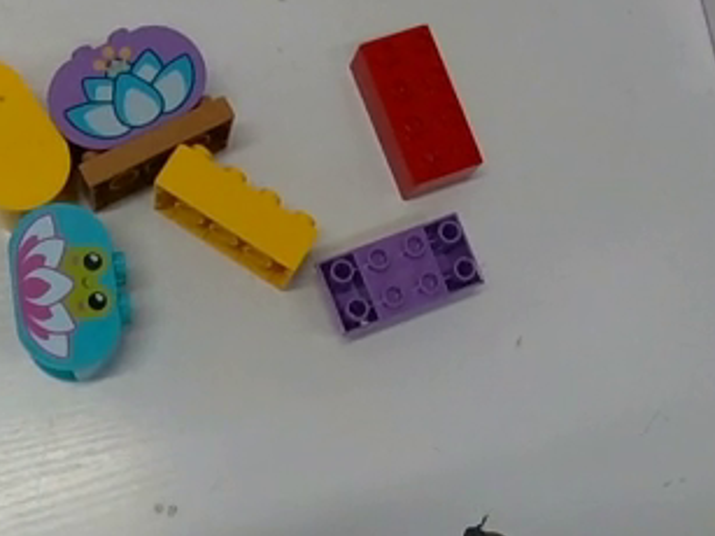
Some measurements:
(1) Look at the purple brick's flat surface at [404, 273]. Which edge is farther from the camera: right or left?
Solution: right
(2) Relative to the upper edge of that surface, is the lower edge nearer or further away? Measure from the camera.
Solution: nearer
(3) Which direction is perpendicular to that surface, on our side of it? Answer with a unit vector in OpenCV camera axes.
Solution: x=0.25, y=-0.27, z=-0.93
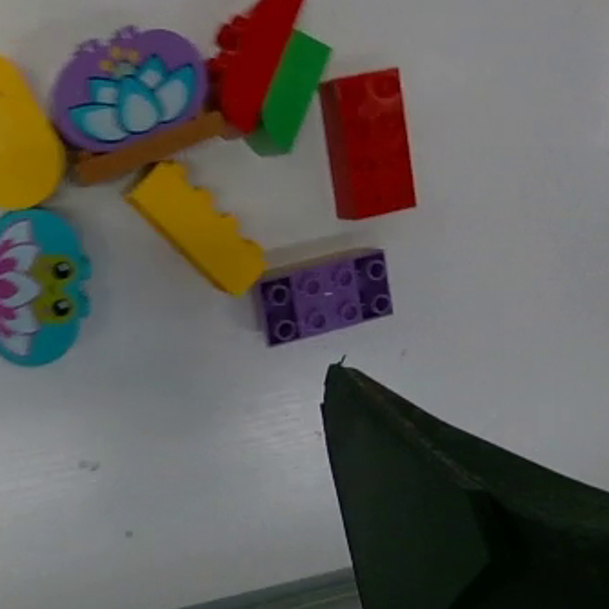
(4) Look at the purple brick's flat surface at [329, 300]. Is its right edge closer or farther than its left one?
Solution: farther
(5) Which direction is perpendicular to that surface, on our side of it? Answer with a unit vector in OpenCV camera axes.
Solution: x=0.41, y=0.12, z=-0.91
